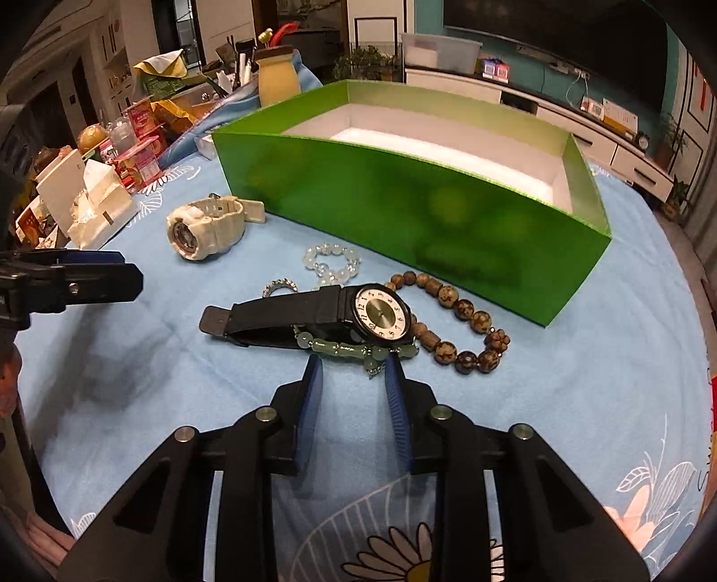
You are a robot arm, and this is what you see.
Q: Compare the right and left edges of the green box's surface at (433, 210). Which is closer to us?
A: The right edge.
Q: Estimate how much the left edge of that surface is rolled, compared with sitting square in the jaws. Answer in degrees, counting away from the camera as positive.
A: 32
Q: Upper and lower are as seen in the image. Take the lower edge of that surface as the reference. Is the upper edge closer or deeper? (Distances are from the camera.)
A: Closer.
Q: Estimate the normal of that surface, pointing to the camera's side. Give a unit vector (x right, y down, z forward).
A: (-0.53, 0.69, -0.50)
